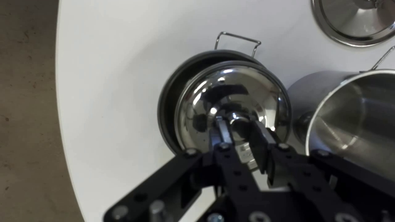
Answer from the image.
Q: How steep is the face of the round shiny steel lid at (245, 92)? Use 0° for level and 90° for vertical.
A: 10 deg
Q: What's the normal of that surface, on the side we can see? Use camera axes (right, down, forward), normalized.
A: (0.04, 0.06, -1.00)
